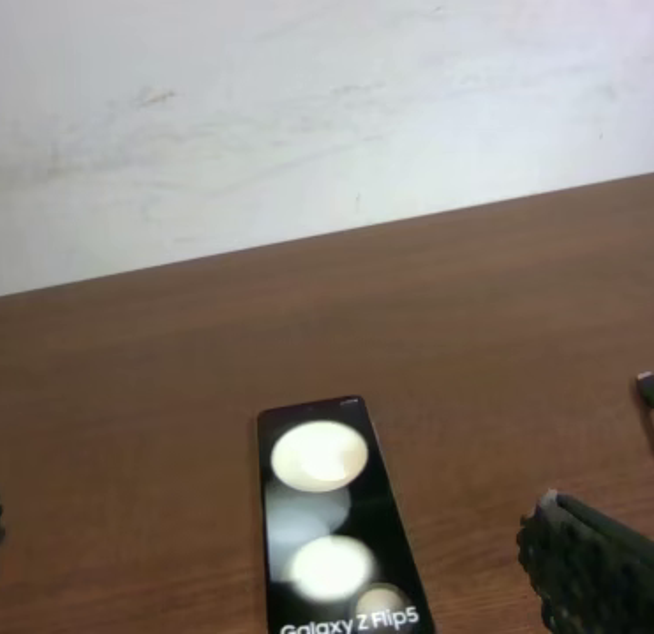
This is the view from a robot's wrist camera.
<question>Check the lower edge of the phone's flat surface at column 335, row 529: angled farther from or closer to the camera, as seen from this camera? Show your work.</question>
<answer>Normal (right, down, forward): x=-0.13, y=-0.85, z=-0.51
Result: Closer to the camera.</answer>
